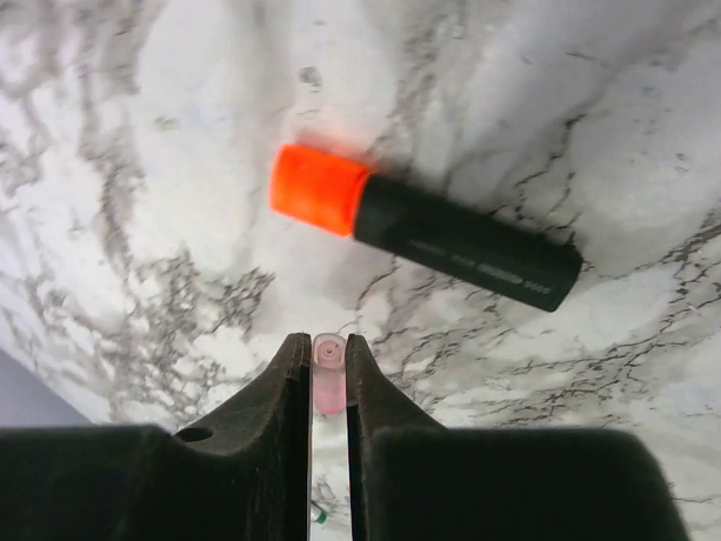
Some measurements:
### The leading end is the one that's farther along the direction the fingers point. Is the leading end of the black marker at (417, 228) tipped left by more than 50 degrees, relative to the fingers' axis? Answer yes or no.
Yes

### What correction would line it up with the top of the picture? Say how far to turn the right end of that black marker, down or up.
Turn it 22 degrees up

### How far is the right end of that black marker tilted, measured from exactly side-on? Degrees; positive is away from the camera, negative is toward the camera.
-6

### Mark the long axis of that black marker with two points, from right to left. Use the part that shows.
(571, 290) and (271, 169)

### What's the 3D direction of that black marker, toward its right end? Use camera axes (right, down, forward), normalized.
(0.90, 0.39, -0.17)

